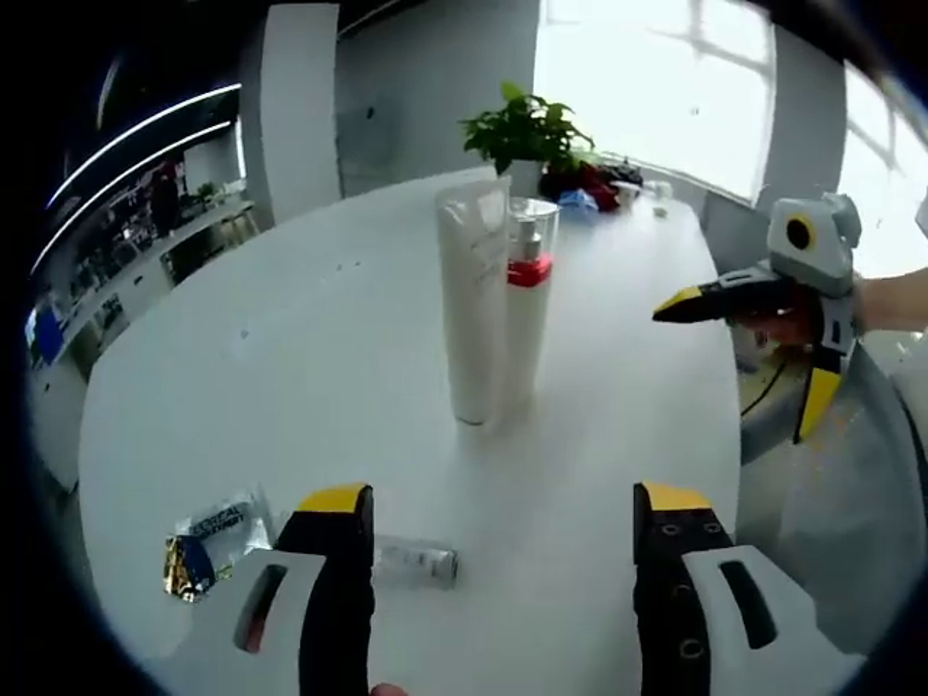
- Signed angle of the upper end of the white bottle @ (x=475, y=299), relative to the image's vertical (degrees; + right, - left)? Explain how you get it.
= Ends: upper (x=475, y=176); lower (x=476, y=424)
Result: 0
